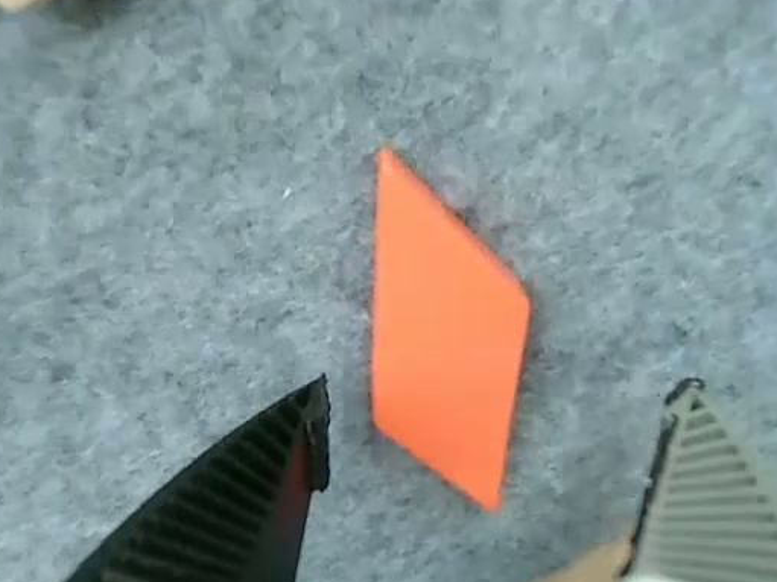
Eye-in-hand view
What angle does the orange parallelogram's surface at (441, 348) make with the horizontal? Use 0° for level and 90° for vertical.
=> 2 degrees.
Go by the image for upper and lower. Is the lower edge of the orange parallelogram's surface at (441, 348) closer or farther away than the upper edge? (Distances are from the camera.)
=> Farther away.
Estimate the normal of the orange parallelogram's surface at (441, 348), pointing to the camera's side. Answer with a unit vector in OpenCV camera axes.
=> x=0.04, y=0.45, z=-0.89
